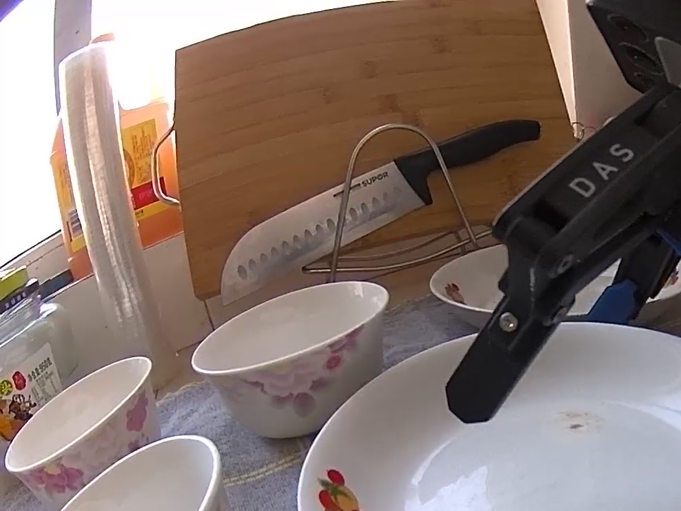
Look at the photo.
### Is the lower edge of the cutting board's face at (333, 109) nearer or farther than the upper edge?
nearer

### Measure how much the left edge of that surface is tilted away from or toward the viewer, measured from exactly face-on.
toward by 1 degree

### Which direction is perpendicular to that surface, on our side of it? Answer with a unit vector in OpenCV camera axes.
[0.02, -0.20, -0.98]

